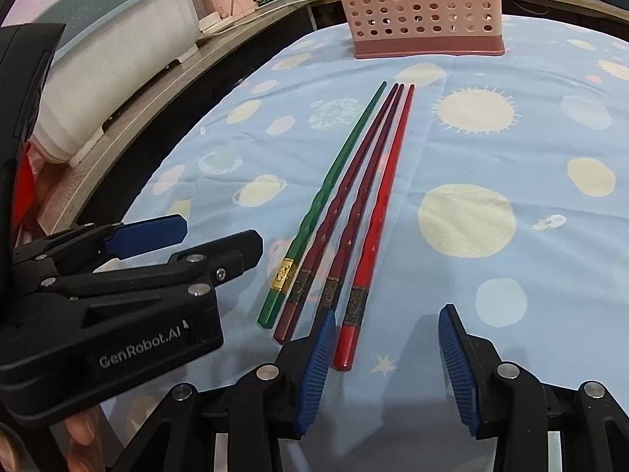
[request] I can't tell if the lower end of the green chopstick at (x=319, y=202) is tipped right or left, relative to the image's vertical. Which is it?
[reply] Left.
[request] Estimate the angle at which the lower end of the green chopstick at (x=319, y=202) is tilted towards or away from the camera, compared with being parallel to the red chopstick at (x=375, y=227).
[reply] Away by 2°.
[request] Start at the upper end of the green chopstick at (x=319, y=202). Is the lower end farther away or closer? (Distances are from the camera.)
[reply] Closer.
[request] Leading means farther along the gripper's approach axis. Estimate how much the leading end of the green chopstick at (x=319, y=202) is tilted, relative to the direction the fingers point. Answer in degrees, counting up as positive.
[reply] 43
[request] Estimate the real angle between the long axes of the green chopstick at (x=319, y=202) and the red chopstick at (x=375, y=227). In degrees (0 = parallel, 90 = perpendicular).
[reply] 4°.
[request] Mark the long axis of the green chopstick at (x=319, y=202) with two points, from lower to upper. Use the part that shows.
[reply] (x=263, y=327) and (x=385, y=82)
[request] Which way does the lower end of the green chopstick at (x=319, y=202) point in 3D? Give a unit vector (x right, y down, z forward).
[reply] (-0.37, 0.81, -0.45)
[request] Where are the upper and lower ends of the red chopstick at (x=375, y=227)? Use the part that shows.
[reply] (x=412, y=85) and (x=340, y=370)
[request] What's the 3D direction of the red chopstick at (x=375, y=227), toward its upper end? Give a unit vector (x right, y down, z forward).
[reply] (0.31, -0.82, 0.49)
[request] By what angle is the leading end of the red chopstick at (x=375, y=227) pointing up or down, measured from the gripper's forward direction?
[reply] Up by 42°.
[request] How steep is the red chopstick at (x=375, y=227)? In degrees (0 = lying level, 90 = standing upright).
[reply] 1°.
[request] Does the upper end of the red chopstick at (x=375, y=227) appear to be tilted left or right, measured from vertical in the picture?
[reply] Right.
